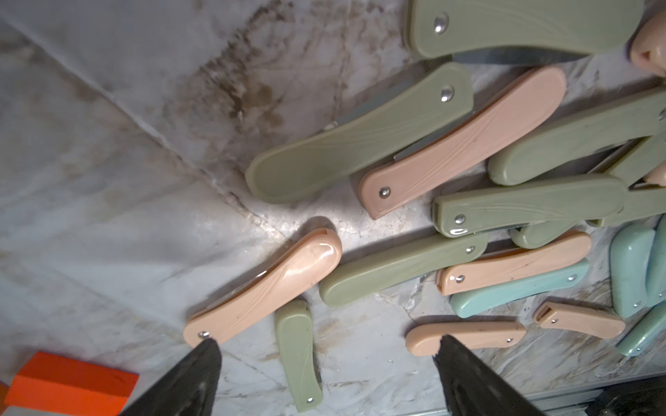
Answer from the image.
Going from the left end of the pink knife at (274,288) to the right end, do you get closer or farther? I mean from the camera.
Closer.
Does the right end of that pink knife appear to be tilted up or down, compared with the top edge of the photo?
Up.
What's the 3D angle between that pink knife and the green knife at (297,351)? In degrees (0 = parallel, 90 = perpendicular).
59 degrees.
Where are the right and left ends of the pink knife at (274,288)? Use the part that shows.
(340,240) and (189,349)
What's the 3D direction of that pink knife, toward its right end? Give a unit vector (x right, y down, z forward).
(0.81, -0.57, -0.12)
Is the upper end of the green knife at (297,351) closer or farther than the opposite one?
Closer.
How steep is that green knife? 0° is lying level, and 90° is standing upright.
1 degree.
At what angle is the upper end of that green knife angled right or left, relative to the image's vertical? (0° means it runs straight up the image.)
12 degrees left.
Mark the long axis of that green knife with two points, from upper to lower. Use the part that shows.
(287,301) and (309,410)
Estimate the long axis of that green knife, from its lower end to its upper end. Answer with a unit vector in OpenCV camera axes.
(-0.06, -0.89, -0.45)
